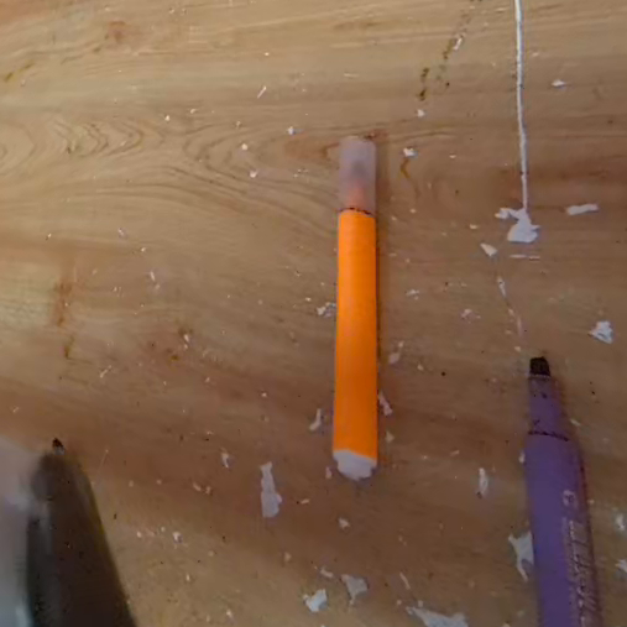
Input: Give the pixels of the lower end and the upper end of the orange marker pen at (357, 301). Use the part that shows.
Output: (357, 480) and (356, 137)
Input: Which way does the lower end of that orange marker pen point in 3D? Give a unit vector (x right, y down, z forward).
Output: [-0.08, 0.93, -0.35]
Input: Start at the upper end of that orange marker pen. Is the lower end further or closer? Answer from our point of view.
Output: closer
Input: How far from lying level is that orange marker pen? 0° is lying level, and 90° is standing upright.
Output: 0°
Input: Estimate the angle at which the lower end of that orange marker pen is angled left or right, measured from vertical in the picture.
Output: 0°
